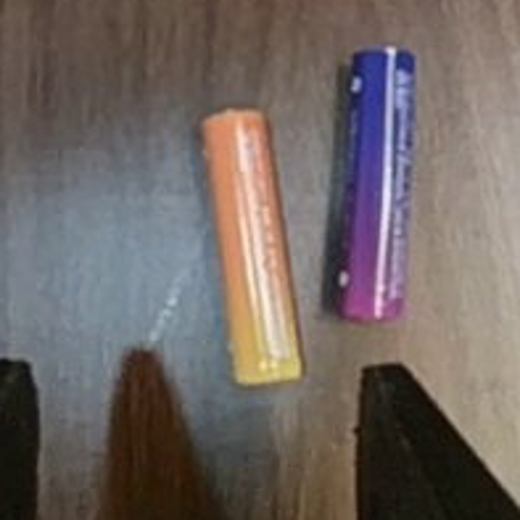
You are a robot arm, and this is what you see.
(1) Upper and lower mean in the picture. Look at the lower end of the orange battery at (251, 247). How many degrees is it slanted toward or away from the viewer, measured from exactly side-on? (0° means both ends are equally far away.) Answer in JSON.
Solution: {"direction": "toward", "degrees": 3}
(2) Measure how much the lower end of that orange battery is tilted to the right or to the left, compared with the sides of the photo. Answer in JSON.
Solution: {"direction": "right", "degrees": 7}
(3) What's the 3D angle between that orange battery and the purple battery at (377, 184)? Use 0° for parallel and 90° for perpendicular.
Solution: 11 degrees.
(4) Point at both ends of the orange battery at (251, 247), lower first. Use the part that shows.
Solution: (268, 383) and (234, 110)
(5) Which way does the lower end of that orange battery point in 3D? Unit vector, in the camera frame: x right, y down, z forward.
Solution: [0.12, 0.99, -0.04]
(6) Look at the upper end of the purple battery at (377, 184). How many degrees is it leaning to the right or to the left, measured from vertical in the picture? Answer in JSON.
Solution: {"direction": "right", "degrees": 2}
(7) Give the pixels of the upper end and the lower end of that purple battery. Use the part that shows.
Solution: (380, 48) and (370, 321)
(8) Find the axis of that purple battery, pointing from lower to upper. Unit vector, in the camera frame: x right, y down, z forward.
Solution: [0.06, -1.00, 0.01]
